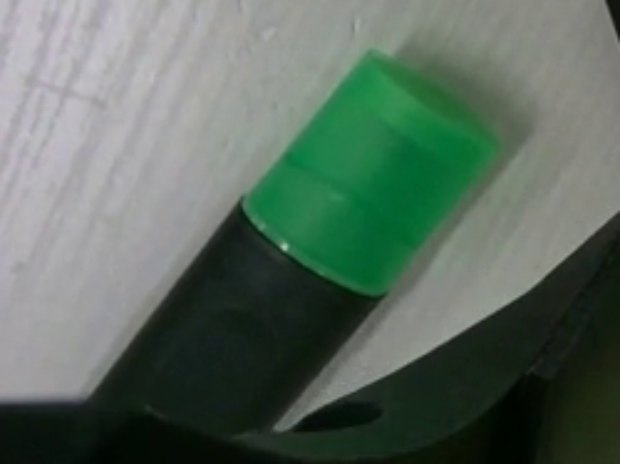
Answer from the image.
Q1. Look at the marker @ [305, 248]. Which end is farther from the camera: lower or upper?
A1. The lower end

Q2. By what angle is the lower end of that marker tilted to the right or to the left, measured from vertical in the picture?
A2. To the left by 39°

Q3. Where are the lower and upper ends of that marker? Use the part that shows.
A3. [150, 437] and [438, 85]

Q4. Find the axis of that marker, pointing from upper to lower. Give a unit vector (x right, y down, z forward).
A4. x=-0.55, y=0.74, z=0.37

